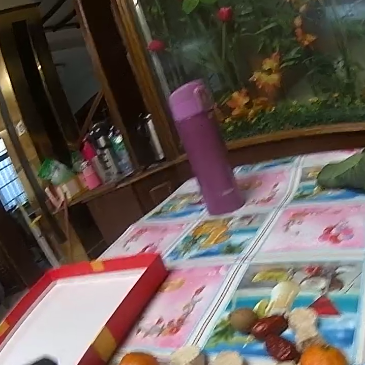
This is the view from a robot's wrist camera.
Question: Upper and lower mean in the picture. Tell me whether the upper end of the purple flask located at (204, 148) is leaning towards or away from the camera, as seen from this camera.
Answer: Towards.

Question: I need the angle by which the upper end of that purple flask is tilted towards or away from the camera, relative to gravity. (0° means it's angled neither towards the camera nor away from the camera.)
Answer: 3° towards.

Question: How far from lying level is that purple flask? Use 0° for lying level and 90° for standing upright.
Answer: 87°.

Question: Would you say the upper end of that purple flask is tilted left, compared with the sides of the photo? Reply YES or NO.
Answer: YES

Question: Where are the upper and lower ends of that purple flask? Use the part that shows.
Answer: (183, 84) and (227, 213)

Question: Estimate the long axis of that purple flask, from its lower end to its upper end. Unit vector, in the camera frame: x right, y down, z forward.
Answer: (-0.36, -0.90, -0.23)

